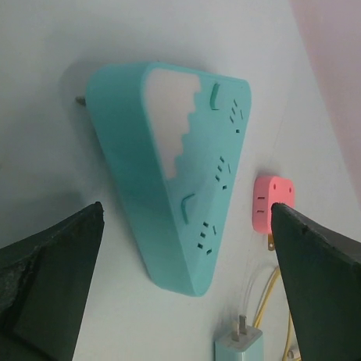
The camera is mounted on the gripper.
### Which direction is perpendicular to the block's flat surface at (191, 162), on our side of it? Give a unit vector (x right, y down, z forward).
[0.84, 0.08, -0.54]

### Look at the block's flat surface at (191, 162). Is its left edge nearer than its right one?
Yes.

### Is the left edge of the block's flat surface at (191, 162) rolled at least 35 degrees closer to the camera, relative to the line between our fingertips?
Yes.

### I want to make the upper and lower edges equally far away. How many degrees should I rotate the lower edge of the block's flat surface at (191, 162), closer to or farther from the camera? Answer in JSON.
{"turn": "closer", "degrees": 6}

